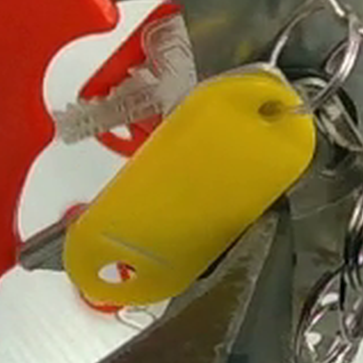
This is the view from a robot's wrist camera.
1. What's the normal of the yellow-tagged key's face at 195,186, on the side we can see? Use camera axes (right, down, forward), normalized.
[-0.08, 0.57, -0.82]
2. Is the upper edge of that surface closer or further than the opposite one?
closer
